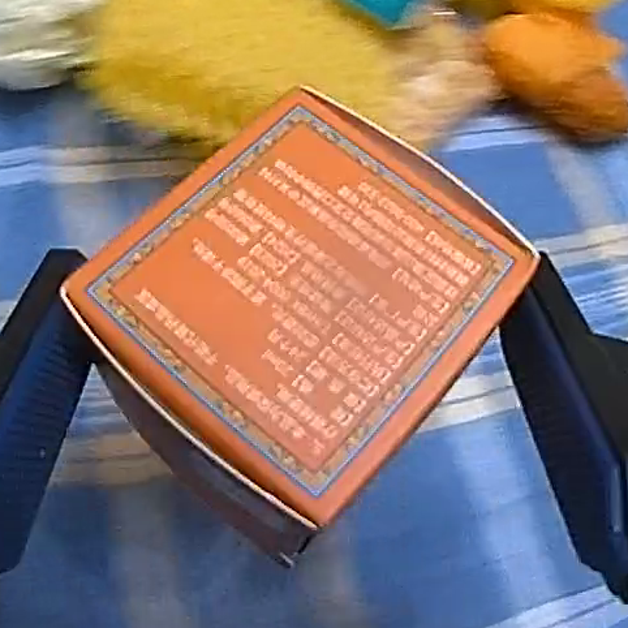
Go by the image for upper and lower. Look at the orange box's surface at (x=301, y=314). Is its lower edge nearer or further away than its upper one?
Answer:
Nearer.
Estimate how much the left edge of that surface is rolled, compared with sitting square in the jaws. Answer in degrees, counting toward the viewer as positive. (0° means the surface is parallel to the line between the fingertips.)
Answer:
2
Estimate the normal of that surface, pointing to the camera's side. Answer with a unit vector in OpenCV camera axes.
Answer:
(0.06, -0.40, -0.91)
